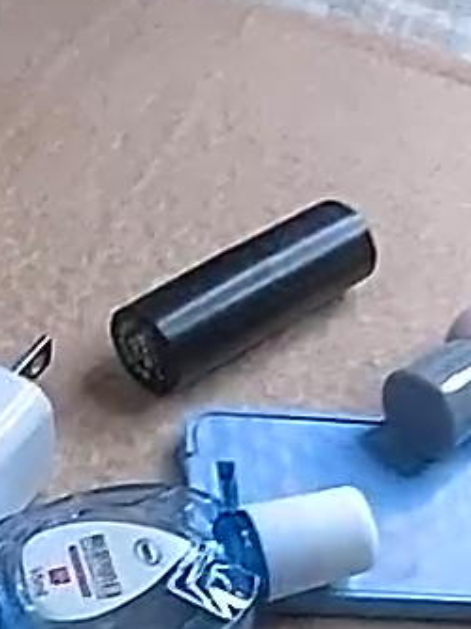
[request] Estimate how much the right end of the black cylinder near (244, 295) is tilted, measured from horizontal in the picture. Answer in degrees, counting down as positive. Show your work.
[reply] Ends: right (367, 223); left (122, 370)
Result: -31
